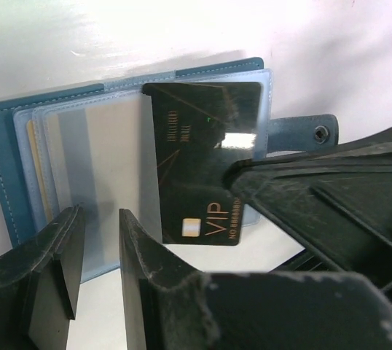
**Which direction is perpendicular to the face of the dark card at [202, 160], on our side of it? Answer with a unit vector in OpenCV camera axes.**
x=0.09, y=0.30, z=-0.95

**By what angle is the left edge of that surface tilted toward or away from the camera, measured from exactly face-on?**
toward by 6°

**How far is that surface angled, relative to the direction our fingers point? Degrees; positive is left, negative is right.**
10

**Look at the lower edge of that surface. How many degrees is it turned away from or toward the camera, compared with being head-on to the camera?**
away by 15°

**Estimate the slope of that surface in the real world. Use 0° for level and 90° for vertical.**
38°

